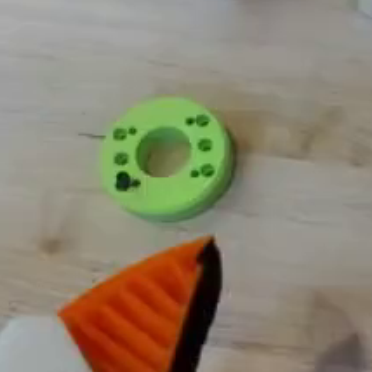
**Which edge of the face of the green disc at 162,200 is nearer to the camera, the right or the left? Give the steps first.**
Normal (right, down, forward): x=-0.27, y=-0.36, z=-0.89
Result: Right.

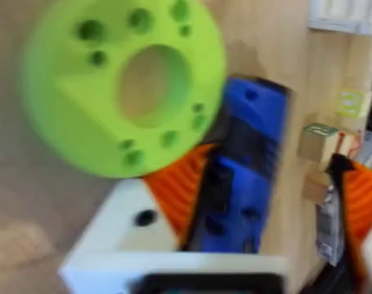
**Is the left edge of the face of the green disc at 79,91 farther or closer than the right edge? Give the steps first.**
Normal (right, down, forward): x=0.60, y=0.36, z=-0.71
Result: Closer.

